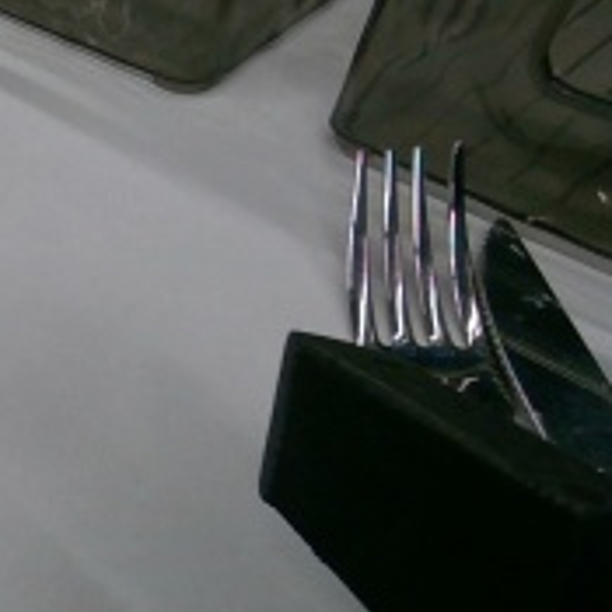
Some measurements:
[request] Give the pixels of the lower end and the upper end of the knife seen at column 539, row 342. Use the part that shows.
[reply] column 597, row 471 and column 487, row 222
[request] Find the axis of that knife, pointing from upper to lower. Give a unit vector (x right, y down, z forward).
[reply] x=0.12, y=0.75, z=-0.66
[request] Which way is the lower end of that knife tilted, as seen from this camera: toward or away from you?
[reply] Toward.
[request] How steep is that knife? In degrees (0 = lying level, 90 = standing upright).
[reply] 1°.
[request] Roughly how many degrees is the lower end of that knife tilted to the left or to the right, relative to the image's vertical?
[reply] Right by 24°.
